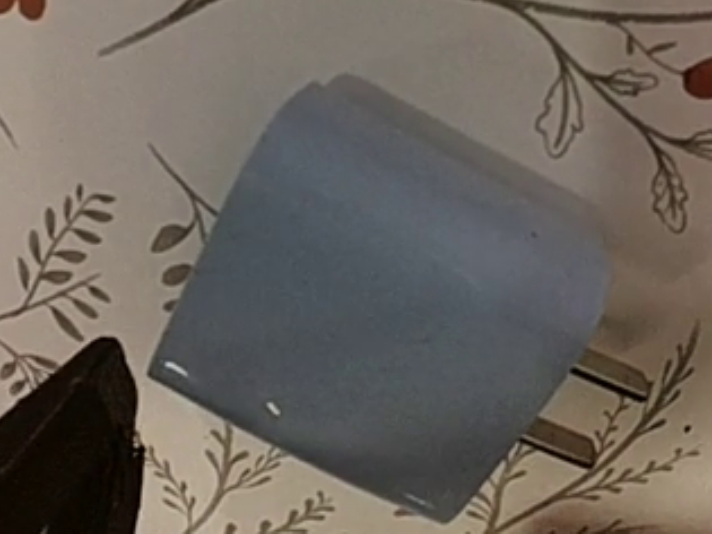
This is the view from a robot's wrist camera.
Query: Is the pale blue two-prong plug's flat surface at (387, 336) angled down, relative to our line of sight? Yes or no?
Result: Yes.
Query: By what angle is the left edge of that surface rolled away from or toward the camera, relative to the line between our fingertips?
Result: Away by 6°.
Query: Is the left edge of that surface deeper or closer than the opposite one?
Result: Deeper.
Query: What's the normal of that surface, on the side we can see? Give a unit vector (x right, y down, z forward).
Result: x=-0.21, y=0.37, z=-0.91
